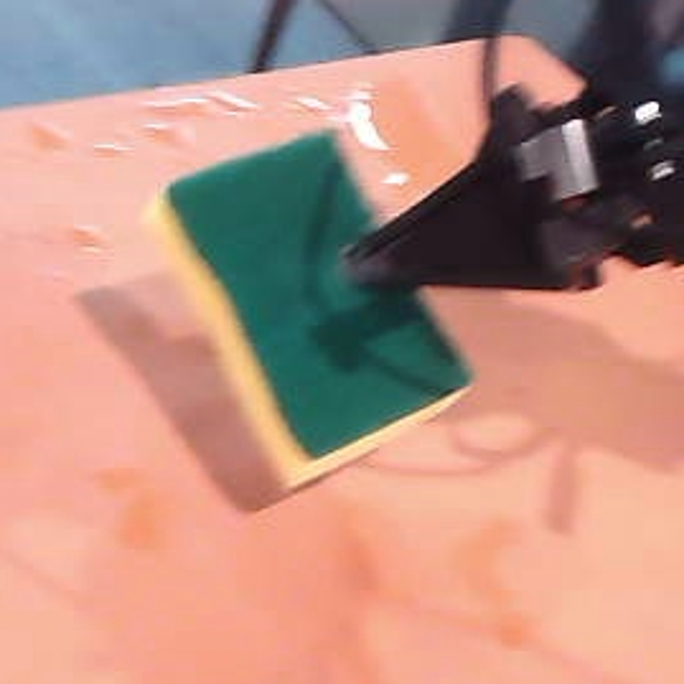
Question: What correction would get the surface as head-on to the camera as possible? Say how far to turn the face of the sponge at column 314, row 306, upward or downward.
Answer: Turn it downward by 20 deg

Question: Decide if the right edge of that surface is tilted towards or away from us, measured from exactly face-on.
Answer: Away from us

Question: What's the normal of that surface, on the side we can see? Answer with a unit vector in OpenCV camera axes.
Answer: [0.39, -0.30, -0.87]

